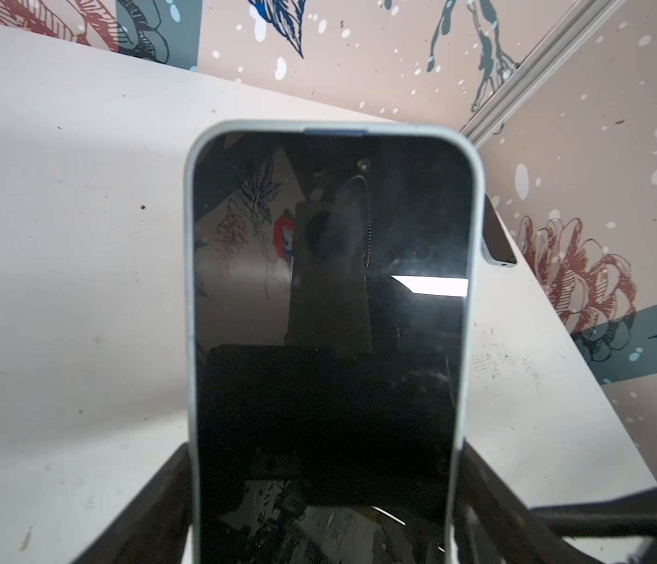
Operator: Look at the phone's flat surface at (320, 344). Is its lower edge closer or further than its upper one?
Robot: further
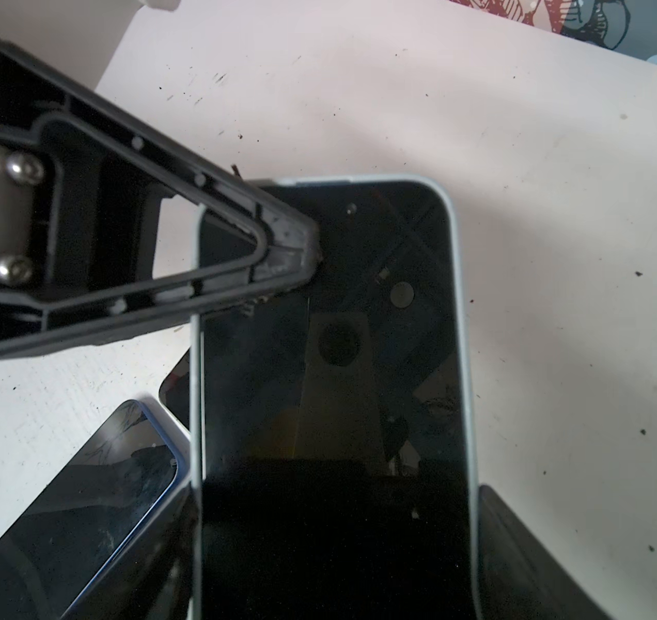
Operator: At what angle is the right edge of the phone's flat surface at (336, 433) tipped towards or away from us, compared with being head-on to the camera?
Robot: towards by 1°
